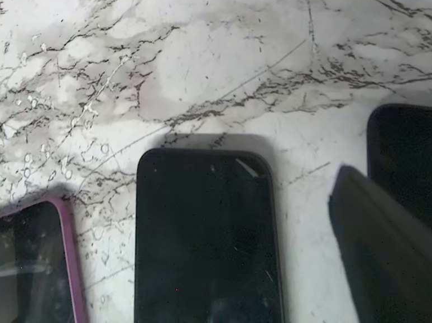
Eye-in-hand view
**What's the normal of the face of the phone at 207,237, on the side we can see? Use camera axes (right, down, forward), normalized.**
x=-0.31, y=0.06, z=-0.95

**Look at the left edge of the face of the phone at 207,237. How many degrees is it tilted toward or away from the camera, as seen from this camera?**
20° away

